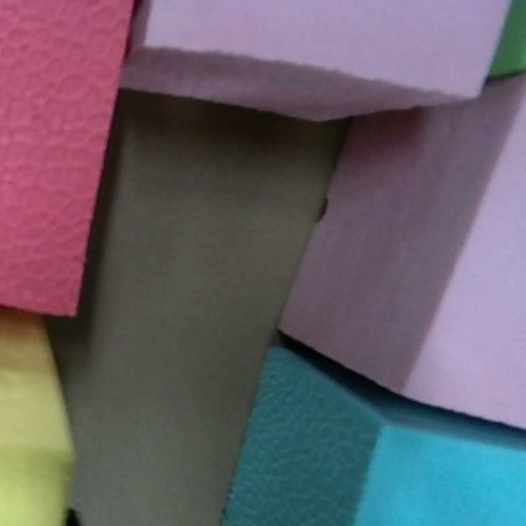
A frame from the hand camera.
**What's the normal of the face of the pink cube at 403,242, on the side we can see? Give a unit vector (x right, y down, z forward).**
(-0.88, -0.25, -0.40)

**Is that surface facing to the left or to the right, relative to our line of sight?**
left

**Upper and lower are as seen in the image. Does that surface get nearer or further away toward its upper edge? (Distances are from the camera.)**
further away

